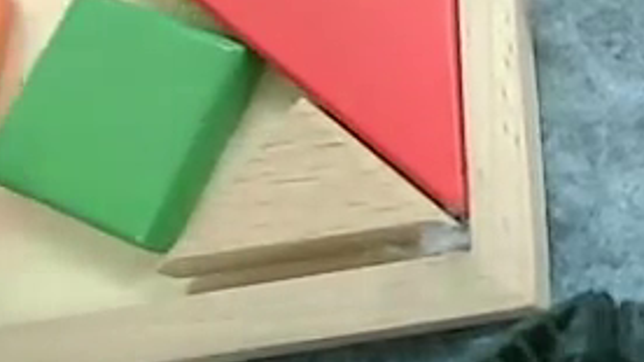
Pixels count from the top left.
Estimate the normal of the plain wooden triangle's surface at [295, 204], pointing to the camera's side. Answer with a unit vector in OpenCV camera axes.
[-0.49, -0.24, -0.84]

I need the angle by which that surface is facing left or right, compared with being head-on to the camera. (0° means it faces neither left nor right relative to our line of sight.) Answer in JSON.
{"direction": "left", "degrees": 32}

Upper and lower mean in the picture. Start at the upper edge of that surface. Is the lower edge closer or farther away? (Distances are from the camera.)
Closer

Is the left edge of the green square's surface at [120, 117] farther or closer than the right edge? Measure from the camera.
Farther

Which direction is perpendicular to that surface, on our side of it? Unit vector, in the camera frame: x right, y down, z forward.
[-0.48, -0.24, -0.84]

